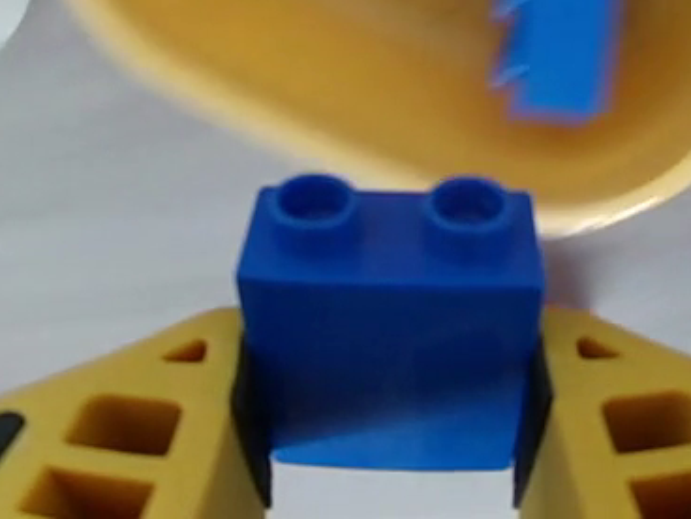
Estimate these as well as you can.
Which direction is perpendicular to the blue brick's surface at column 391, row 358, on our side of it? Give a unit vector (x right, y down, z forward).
x=-0.08, y=0.64, z=-0.76

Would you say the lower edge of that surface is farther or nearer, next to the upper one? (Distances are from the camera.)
farther

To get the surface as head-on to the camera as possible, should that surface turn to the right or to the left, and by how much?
turn it 3 degrees right

